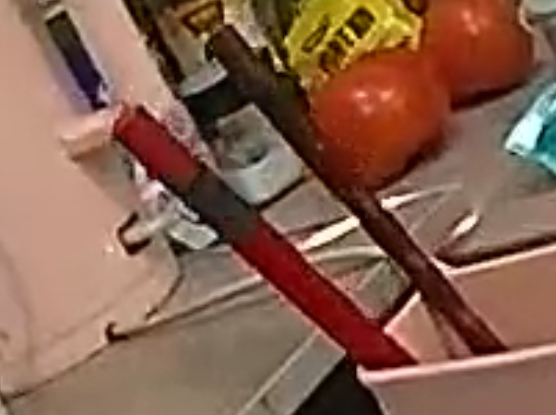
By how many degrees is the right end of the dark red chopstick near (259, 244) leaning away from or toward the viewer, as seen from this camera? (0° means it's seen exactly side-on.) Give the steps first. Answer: Ends: right (403, 378); left (117, 109)
Axis, left to right (right, down, forward): (0.72, 0.67, 0.17)
Result: Away by 10°
